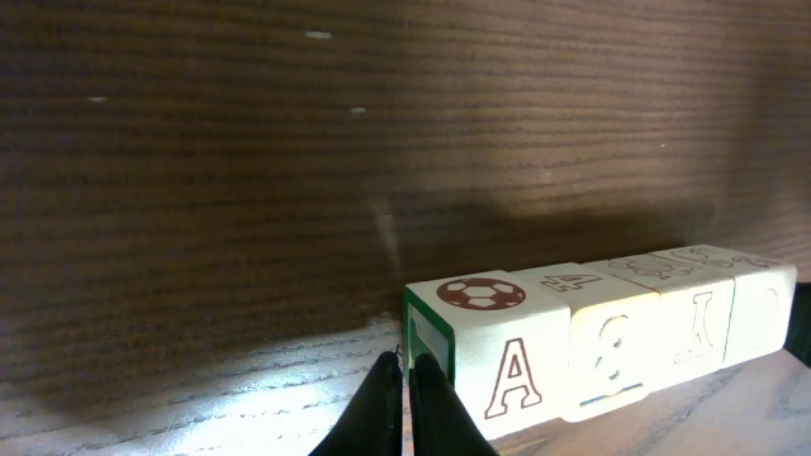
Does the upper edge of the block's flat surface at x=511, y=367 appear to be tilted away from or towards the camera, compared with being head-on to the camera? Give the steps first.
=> Normal (right, down, forward): (0.35, 0.12, -0.93)
Result: Towards the camera.
